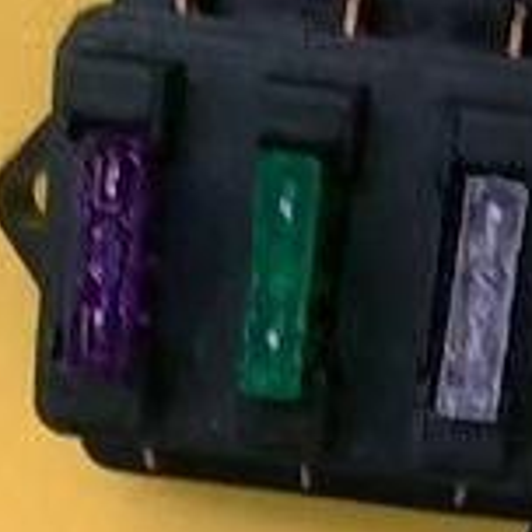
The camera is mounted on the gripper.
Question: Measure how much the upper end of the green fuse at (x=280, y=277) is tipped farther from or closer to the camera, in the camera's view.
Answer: 6° closer

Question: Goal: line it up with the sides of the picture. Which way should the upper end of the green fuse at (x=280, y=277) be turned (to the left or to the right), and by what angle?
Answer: Turn it 4° left

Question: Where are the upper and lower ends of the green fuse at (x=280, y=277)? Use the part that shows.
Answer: (x=290, y=153) and (x=271, y=401)

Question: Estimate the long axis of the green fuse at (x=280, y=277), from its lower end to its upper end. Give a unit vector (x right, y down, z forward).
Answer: (0.08, -0.99, -0.10)

